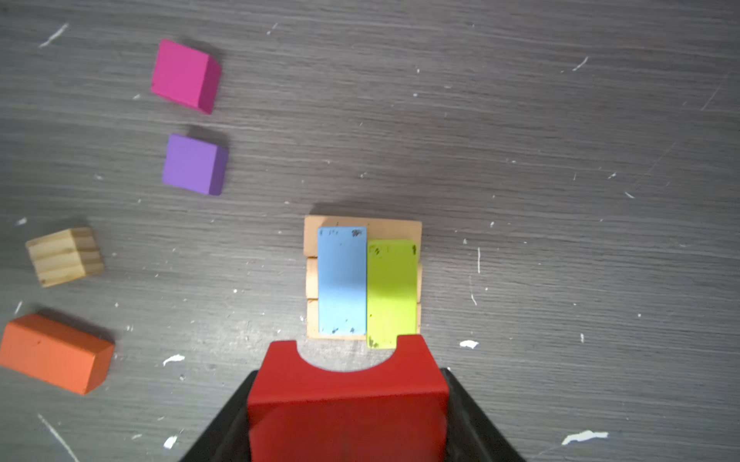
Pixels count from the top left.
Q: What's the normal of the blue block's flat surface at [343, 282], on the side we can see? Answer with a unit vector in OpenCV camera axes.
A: (0.04, 0.08, -1.00)
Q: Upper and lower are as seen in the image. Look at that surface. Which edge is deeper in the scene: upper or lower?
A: lower
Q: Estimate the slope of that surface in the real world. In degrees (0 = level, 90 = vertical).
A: 1 degree
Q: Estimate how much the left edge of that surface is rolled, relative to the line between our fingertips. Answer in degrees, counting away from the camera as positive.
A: 2
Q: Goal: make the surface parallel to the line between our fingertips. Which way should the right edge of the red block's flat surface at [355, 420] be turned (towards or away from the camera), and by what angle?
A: turn it towards the camera by 2 degrees
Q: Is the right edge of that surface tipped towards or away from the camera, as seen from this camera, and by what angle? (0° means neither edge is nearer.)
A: away by 4 degrees
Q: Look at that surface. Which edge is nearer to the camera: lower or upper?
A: upper
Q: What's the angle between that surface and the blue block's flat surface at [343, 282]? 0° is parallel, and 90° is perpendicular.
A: 8 degrees
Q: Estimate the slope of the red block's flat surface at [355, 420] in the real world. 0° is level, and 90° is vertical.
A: 7 degrees
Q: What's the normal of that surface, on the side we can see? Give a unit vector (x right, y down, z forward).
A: (0.11, 0.20, -0.97)
